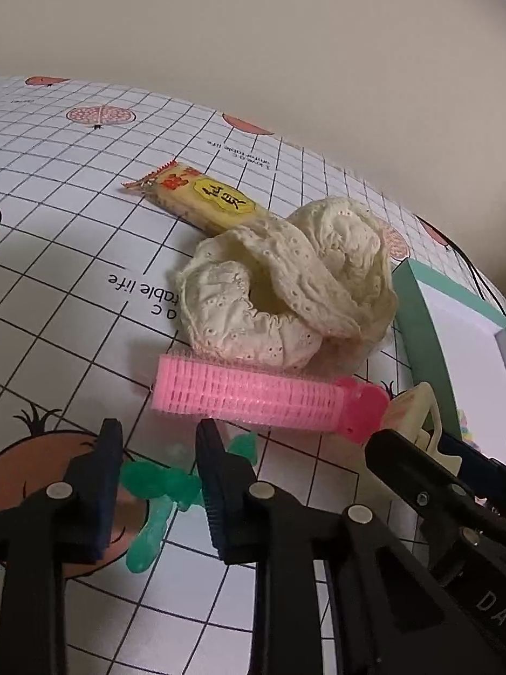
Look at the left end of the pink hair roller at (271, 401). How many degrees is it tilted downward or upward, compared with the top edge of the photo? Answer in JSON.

{"direction": "up", "degrees": 8}

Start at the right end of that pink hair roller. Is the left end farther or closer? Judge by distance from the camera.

Closer.

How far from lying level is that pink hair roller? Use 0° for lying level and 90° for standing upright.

3 degrees.

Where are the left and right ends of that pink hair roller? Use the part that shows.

(154, 382) and (387, 416)

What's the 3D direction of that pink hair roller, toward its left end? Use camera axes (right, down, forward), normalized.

(-0.94, -0.18, -0.29)

